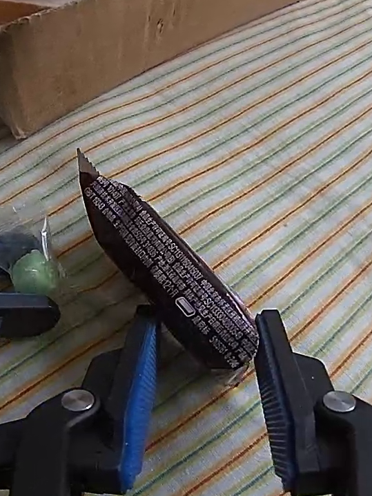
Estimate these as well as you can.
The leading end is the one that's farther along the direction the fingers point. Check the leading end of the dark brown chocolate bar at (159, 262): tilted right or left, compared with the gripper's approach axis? left
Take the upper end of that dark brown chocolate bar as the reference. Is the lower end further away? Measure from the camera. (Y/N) N
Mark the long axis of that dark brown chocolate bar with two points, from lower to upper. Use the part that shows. (249, 366) and (72, 156)
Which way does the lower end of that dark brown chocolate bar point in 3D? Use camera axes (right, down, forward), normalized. x=0.62, y=0.69, z=-0.38
